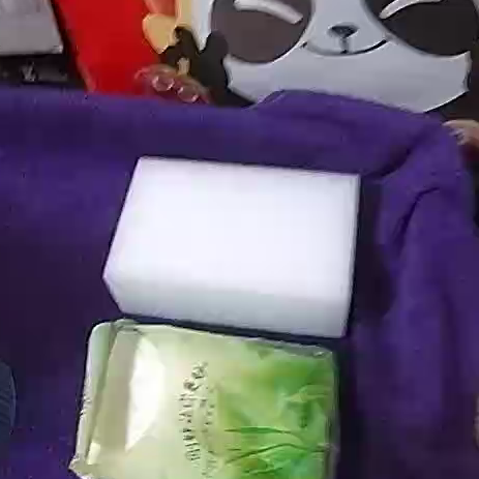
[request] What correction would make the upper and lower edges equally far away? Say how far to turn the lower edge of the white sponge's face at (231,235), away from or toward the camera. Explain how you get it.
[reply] Normal (right, down, forward): [-0.09, -0.47, -0.88]
Result: Turn it 29 deg away from the camera.
